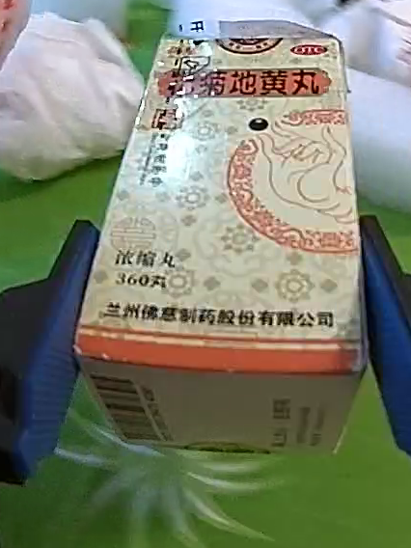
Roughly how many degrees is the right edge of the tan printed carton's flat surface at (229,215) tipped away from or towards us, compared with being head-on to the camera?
4 deg towards us.

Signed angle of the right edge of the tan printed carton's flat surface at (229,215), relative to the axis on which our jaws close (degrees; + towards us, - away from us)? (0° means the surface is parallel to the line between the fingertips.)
3

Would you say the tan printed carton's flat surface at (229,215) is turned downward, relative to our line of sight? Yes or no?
No.

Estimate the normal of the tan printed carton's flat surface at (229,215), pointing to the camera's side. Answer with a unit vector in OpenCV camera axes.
[-0.08, -0.56, -0.83]

